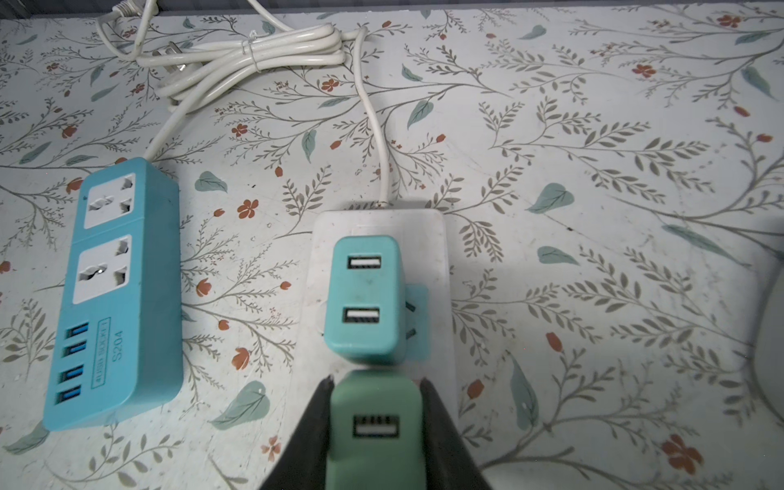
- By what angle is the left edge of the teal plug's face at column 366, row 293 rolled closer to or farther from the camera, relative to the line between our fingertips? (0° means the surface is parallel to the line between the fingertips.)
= farther by 7 deg
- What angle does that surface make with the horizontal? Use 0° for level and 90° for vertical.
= 0 deg
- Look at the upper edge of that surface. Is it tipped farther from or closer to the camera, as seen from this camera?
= farther
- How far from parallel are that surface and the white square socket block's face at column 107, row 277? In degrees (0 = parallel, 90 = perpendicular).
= 0 deg
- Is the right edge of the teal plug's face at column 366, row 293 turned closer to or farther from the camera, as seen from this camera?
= closer
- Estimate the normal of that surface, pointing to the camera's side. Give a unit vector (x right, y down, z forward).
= (-0.07, -0.40, -0.91)
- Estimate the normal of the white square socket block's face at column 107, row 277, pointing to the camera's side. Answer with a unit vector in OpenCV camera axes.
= (-0.07, -0.40, -0.91)
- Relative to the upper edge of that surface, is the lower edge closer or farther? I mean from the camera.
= closer
